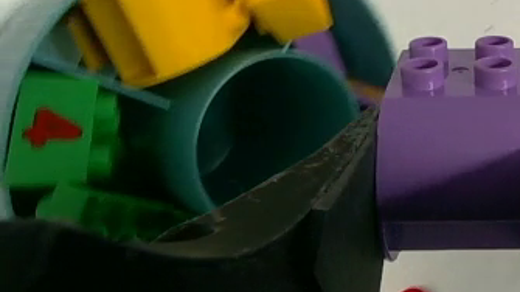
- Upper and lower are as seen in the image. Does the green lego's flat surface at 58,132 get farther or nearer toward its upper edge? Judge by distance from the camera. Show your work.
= Normal (right, down, forward): (0.10, -0.16, -0.98)
Result: Farther.
